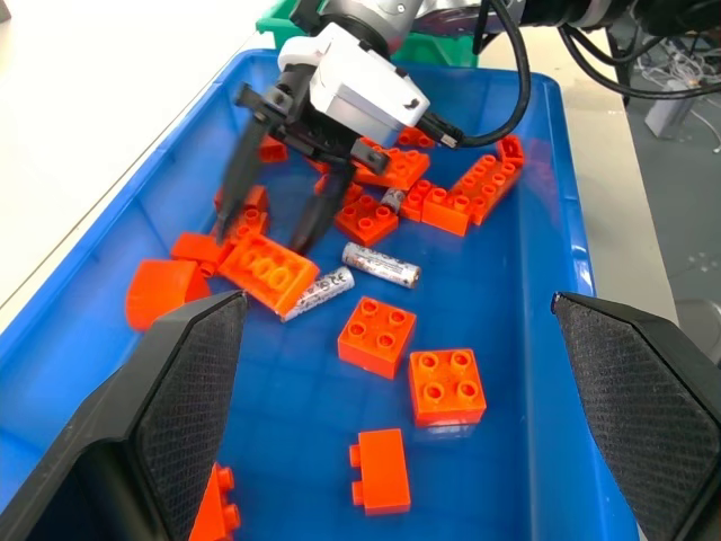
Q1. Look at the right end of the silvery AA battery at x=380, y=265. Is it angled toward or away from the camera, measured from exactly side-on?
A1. toward the camera

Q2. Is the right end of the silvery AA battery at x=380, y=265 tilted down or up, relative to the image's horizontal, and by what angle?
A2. 21° down

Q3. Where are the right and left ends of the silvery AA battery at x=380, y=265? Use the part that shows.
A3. x=418, y=279 and x=343, y=251

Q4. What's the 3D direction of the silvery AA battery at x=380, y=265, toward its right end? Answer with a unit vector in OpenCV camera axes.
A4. (0.89, 0.35, -0.28)

